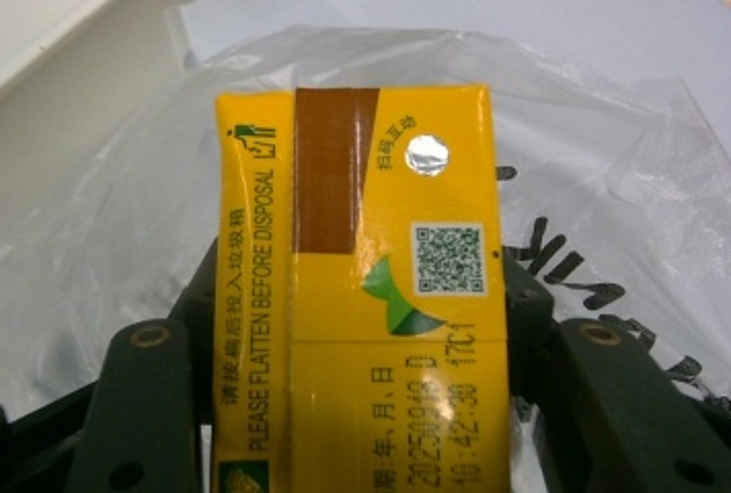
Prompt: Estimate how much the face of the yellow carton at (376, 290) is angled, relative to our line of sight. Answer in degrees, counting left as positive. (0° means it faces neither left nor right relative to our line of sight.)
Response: -5

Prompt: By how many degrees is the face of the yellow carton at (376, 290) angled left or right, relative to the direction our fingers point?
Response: 3° left

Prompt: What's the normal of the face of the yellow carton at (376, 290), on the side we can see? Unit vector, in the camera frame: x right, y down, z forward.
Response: (0.05, -0.14, -0.99)

